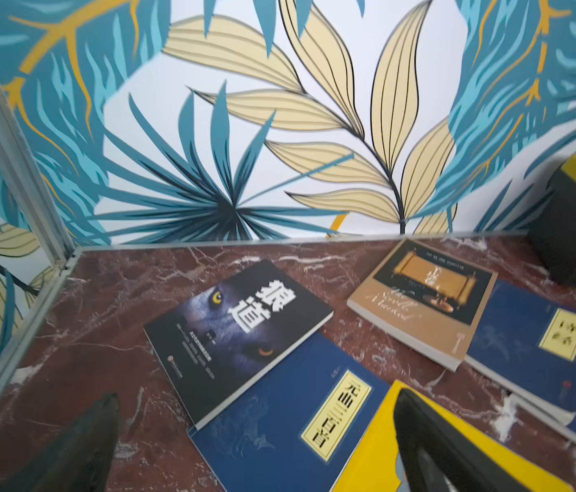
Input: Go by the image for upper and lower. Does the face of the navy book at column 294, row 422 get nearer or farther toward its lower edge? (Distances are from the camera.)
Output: Nearer
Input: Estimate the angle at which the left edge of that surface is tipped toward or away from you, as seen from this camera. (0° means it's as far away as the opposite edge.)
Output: 6° toward
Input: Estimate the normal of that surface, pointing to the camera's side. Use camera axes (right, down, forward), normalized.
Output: [0.06, -0.80, -0.60]
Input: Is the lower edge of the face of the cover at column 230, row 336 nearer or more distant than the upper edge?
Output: Nearer
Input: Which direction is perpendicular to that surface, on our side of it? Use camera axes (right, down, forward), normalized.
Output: [0.03, -0.81, -0.59]
